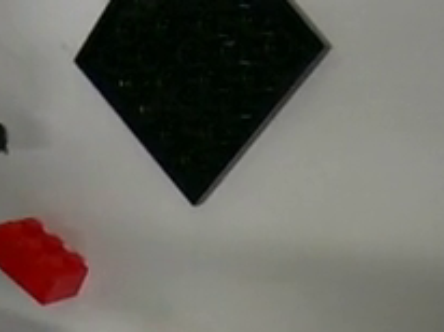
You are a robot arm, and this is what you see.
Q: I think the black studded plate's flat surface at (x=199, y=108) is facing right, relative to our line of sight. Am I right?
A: No
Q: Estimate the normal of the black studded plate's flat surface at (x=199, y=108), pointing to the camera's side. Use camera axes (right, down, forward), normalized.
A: [-0.48, 0.03, -0.87]
